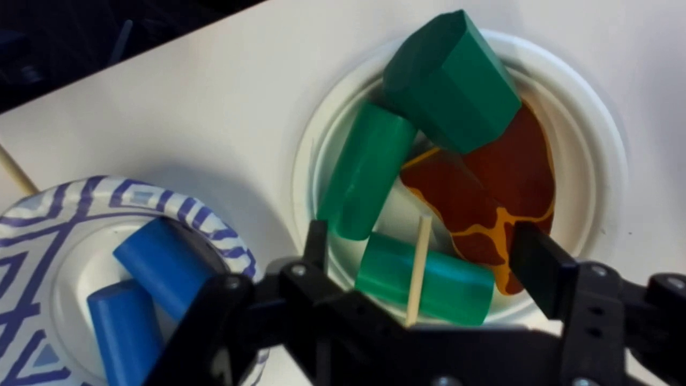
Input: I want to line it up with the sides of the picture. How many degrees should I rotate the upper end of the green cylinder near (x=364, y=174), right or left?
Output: turn it left by 25 degrees
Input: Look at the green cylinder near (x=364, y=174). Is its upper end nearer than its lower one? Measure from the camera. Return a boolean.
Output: true
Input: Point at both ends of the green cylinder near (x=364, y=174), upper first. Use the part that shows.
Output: (x=393, y=112) and (x=337, y=235)
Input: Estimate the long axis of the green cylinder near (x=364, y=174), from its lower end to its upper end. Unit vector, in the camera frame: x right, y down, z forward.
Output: (0.40, -0.89, -0.23)
